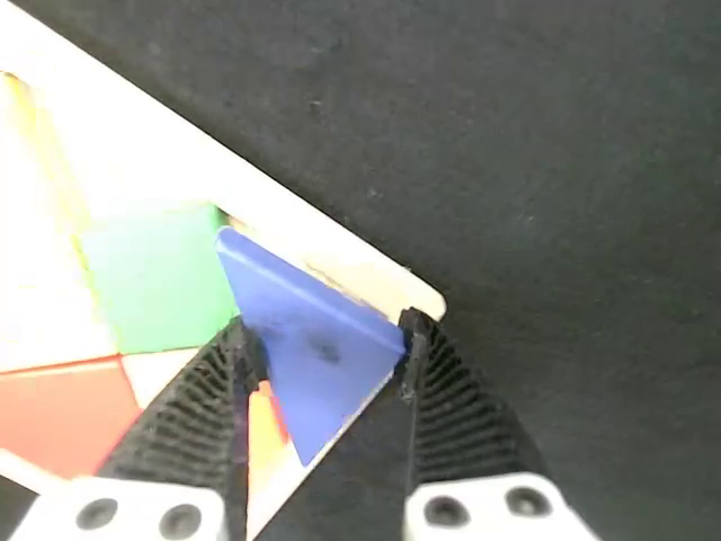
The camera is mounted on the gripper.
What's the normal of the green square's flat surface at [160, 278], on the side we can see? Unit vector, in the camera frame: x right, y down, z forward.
x=-0.02, y=0.38, z=-0.93
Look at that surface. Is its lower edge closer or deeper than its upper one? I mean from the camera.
Deeper
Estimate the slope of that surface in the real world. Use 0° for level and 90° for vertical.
1°
